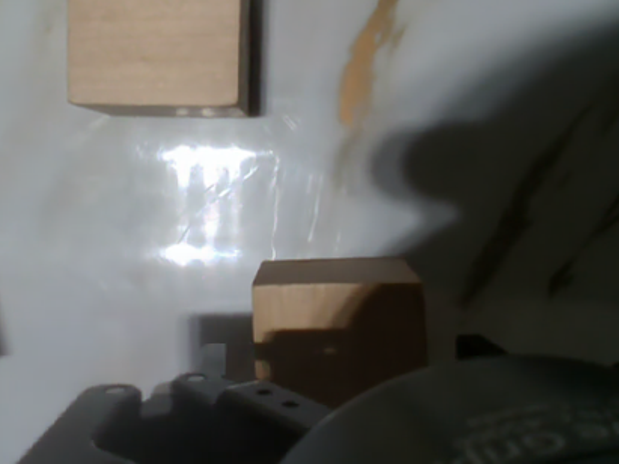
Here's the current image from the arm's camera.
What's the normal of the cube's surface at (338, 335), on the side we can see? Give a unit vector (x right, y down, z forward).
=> [0.01, 0.11, -0.99]
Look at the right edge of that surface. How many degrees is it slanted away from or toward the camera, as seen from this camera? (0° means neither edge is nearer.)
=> Away by 3 degrees.
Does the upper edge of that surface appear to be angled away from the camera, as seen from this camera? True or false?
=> False.
